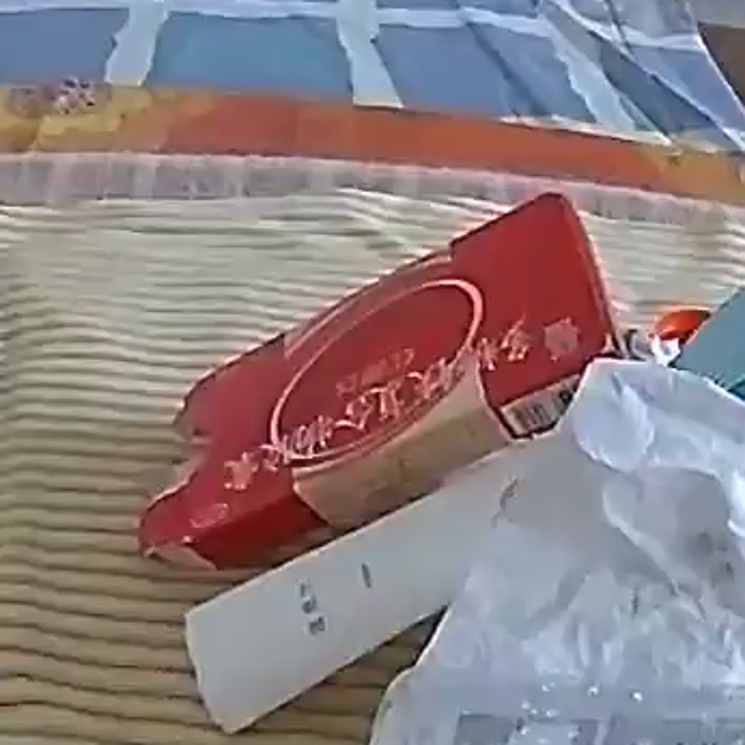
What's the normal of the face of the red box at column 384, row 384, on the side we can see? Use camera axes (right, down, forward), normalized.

[-0.48, -0.61, -0.63]

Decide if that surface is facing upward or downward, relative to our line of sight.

Up

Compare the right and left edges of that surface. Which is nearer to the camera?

Right

